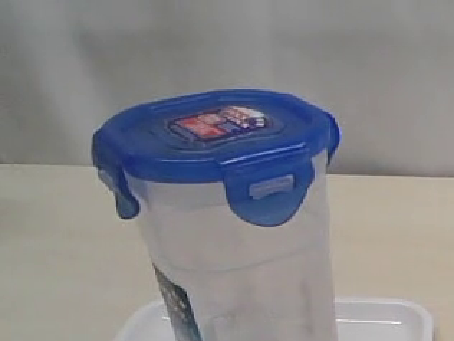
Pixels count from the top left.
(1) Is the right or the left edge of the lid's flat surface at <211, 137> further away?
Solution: left
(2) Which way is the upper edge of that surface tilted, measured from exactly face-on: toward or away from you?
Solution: away
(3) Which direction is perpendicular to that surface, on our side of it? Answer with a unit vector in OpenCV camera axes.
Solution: (-0.12, -0.92, -0.37)
